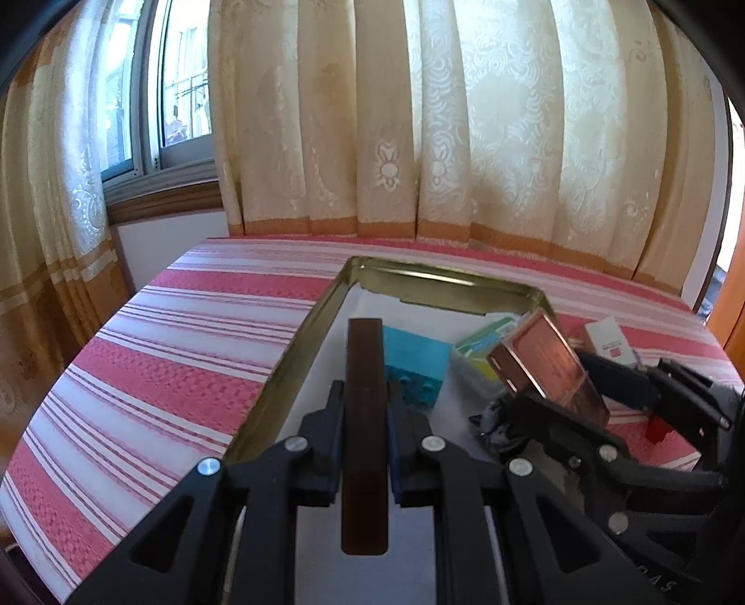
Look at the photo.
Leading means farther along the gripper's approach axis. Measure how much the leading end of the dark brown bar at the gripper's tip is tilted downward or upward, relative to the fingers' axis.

Upward by 37 degrees

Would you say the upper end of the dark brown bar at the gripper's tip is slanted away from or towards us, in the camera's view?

Away from us

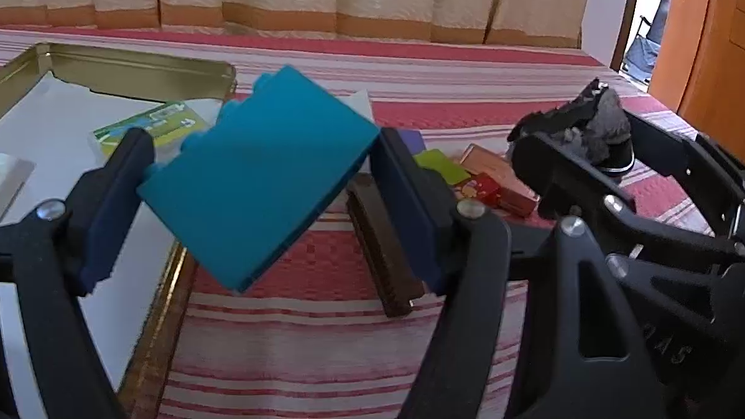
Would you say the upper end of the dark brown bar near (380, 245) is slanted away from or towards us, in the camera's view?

Away from us

